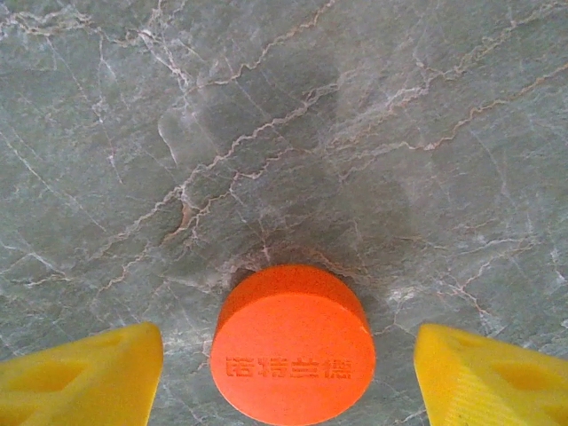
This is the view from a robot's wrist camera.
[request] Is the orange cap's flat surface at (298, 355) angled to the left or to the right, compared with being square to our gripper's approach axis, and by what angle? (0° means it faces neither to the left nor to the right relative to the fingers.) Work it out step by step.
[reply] Normal (right, down, forward): x=-0.02, y=0.35, z=-0.94
Fingers: x=0.01, y=-0.44, z=0.90
Result: 1° to the left
